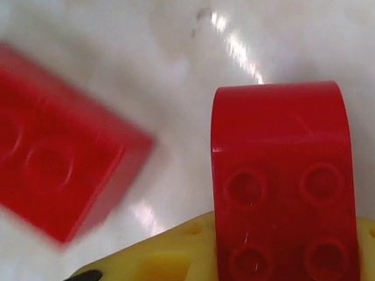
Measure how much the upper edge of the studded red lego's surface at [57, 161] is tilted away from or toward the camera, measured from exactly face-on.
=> toward by 6°
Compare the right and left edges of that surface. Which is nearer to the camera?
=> right
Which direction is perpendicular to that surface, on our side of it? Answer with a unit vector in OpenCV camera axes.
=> (-0.29, 0.05, -0.95)
